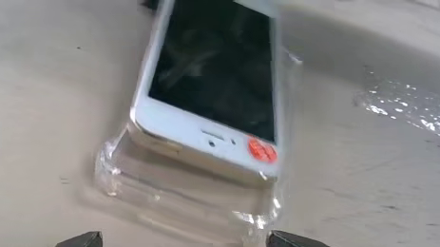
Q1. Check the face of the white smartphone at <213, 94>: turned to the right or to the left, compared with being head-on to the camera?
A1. Right

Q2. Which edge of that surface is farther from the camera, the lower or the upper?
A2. Upper

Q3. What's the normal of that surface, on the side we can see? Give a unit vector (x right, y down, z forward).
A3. [0.34, -0.71, -0.62]

